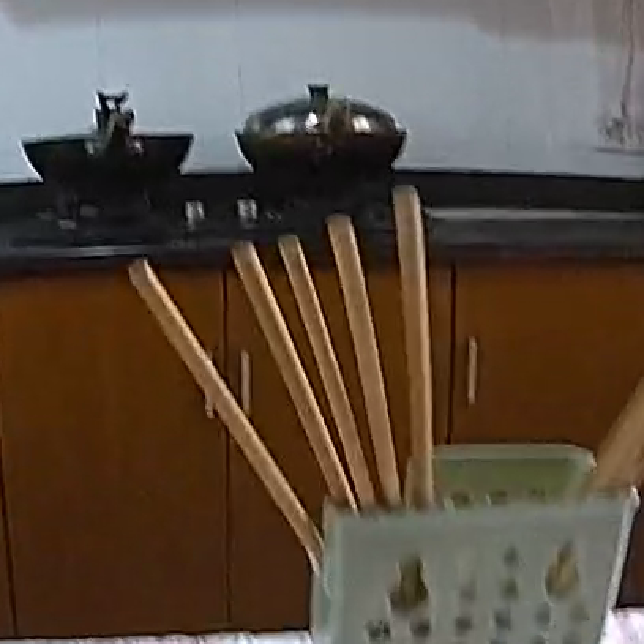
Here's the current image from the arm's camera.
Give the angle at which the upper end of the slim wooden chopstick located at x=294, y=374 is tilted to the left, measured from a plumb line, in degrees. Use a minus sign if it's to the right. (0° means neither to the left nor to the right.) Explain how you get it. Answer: Ends: upper x=239, y=242; lower x=346, y=506
Axis, lower to upper (right, down, forward): [-0.31, -0.81, -0.50]
Up: [0.01, -0.98, -0.17]
Result: 20
